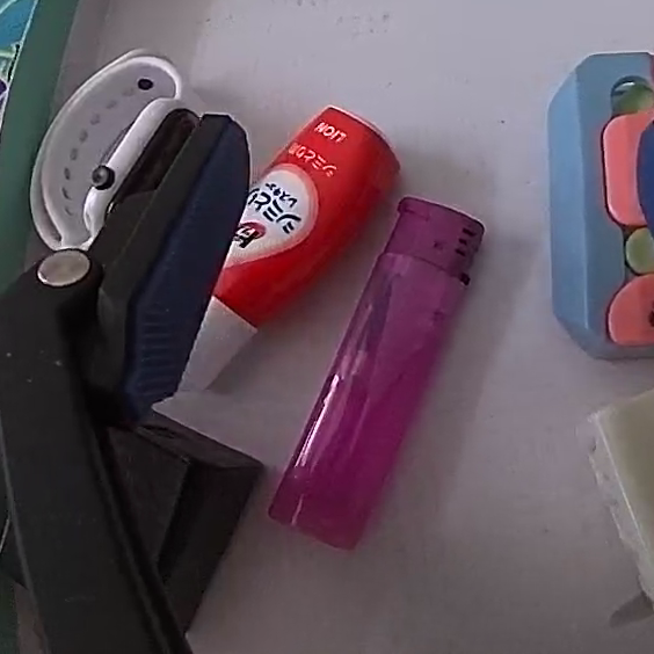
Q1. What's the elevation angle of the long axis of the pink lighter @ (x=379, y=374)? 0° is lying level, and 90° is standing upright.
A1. 0°.

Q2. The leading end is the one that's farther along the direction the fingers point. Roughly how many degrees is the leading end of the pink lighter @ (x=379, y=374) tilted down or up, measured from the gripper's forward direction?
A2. Up by 38°.

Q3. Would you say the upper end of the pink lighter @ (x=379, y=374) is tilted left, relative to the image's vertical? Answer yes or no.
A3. No.

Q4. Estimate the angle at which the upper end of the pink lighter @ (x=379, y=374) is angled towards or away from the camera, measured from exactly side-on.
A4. 0°.

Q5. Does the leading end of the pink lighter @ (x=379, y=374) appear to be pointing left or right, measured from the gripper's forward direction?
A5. Right.

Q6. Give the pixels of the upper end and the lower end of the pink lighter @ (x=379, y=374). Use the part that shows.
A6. (x=445, y=206) and (x=309, y=537)

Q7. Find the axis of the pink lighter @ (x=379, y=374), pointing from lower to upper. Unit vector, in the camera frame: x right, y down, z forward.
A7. (0.39, -0.92, 0.04)

